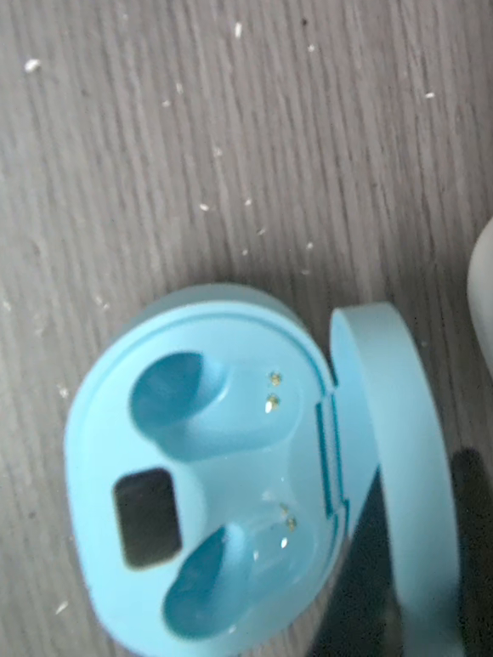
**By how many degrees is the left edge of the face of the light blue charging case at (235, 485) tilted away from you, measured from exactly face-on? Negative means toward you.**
-6

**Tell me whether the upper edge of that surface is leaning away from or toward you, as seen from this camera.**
toward

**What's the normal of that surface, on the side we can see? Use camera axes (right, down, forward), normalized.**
[0.07, 0.35, -0.93]

